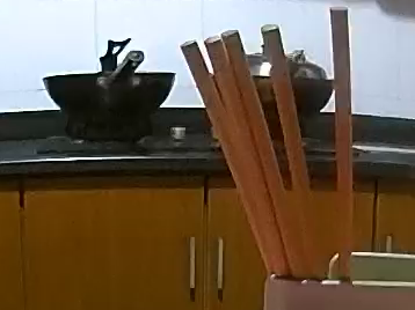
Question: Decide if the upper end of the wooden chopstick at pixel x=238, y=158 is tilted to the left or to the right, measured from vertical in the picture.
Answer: left

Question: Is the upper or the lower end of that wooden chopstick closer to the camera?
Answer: upper

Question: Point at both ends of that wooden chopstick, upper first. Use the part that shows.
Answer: x=189, y=41 and x=283, y=276

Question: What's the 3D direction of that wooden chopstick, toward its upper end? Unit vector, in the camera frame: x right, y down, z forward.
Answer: (-0.36, -0.88, -0.30)

